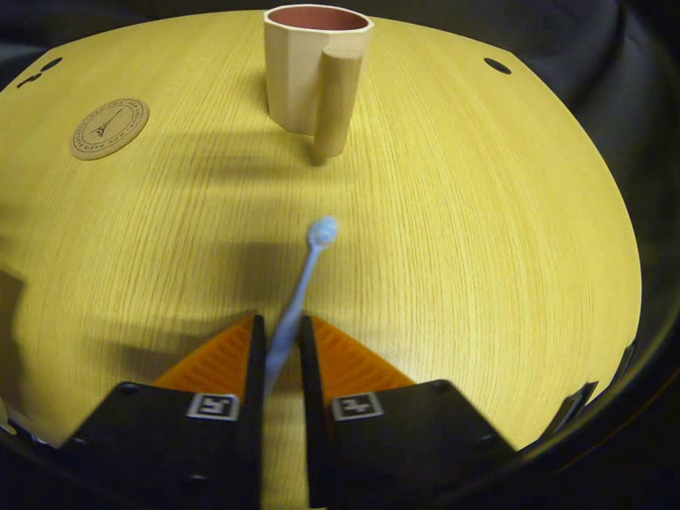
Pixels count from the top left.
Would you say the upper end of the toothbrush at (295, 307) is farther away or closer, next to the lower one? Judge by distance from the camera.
farther away
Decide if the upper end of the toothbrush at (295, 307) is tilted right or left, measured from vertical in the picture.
right
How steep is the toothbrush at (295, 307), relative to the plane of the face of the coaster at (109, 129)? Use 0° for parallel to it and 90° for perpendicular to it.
7 degrees
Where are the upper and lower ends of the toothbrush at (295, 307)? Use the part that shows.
(325, 215) and (260, 396)
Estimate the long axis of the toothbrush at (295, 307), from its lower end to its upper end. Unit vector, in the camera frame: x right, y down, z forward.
x=0.20, y=-0.88, z=0.44
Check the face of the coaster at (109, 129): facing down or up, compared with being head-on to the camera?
up
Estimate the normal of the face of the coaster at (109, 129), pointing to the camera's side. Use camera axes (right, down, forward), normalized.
x=0.18, y=-0.29, z=-0.94
